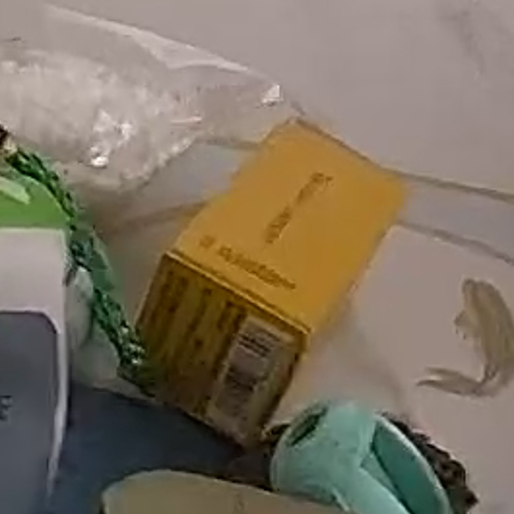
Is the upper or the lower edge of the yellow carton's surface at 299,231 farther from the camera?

Upper

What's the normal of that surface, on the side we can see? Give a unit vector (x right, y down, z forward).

[0.39, -0.75, -0.54]

